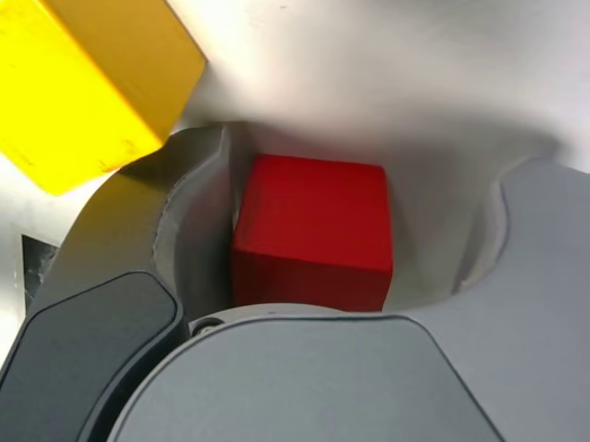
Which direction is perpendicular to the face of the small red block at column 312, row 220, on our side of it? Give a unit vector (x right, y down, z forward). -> (0.06, -0.68, -0.73)
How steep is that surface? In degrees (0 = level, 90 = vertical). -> 90 deg.
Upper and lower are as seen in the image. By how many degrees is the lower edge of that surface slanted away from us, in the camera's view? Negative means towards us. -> -43
